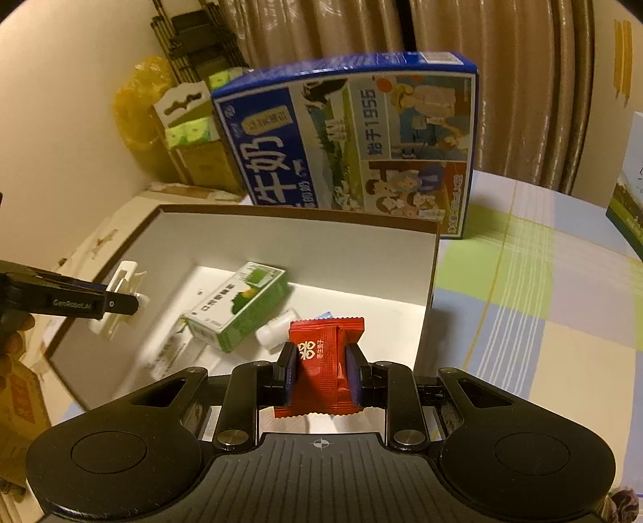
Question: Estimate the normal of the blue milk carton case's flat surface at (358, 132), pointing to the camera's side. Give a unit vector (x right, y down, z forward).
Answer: [-0.19, 0.74, -0.65]

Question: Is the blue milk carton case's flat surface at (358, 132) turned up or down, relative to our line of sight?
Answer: down

